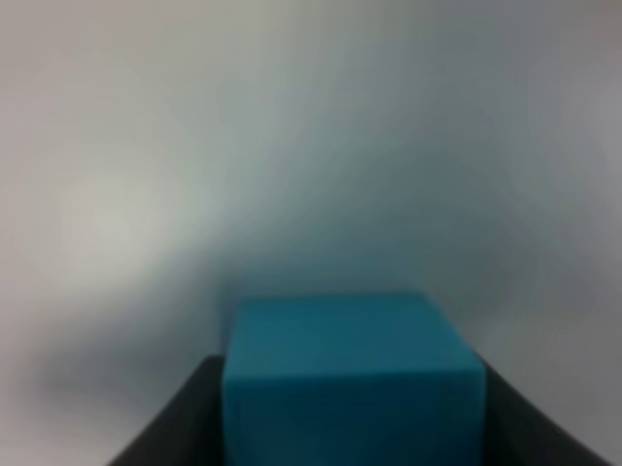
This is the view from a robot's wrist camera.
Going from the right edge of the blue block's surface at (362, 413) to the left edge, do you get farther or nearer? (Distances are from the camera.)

nearer

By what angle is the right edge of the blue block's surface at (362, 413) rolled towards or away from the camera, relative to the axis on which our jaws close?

away by 4°

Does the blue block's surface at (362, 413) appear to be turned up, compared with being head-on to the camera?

no

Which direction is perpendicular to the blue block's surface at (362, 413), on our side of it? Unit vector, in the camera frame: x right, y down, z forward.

(0.08, 0.18, -0.98)

